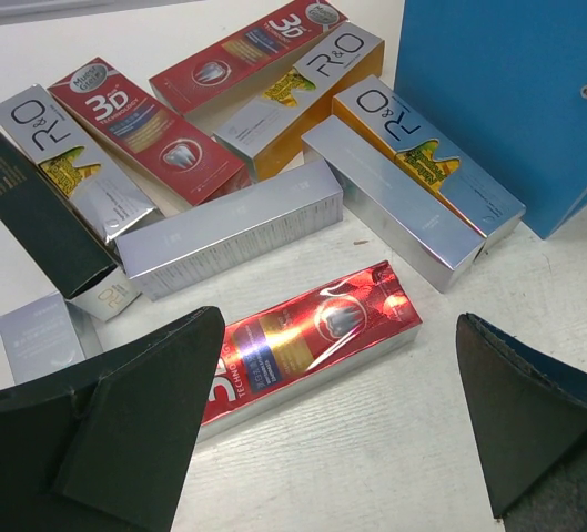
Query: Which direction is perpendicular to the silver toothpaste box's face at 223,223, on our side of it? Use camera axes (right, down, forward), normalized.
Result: (-0.09, -0.42, -0.90)
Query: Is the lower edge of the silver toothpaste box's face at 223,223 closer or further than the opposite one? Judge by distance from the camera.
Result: closer
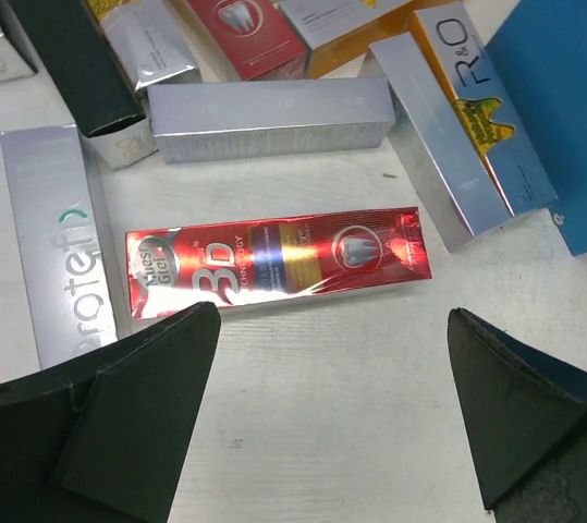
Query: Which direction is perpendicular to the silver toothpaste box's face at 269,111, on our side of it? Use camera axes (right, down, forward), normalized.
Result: (0.09, -0.19, -0.98)
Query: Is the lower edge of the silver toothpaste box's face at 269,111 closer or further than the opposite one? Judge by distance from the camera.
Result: closer
